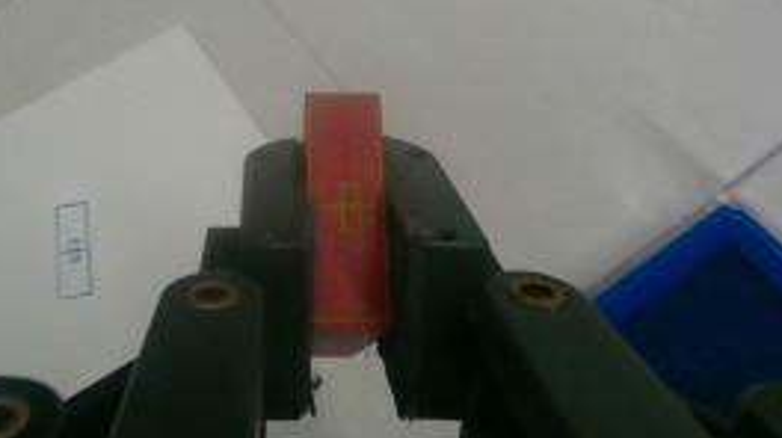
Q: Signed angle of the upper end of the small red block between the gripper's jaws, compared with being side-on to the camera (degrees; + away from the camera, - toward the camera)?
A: 19
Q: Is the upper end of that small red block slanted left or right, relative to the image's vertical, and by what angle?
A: Left by 2 degrees.
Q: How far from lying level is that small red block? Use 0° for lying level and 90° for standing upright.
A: 7 degrees.
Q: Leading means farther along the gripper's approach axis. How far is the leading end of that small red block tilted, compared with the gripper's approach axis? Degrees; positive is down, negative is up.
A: -48
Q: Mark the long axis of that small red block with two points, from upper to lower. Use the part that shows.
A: (344, 92) and (351, 354)
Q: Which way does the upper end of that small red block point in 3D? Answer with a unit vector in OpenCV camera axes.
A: (-0.05, -0.95, 0.31)
